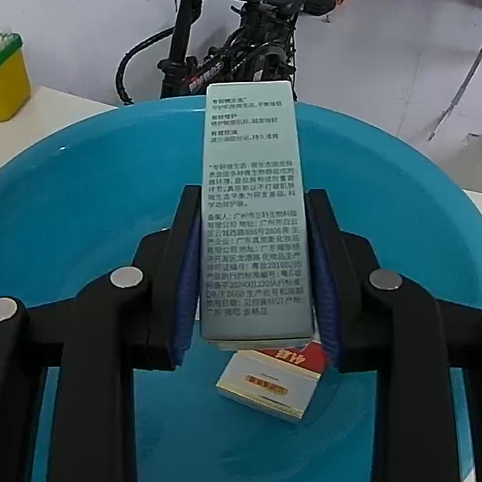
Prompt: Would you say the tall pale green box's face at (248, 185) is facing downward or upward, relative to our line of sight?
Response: up

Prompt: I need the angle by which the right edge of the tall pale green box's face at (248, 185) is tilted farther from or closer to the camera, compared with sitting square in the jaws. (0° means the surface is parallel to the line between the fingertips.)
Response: 4 degrees closer

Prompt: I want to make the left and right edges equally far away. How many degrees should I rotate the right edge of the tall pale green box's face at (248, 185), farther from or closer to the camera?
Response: turn it 4 degrees farther from the camera

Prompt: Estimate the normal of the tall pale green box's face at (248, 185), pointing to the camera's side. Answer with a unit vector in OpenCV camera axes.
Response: x=-0.08, y=-0.29, z=-0.95

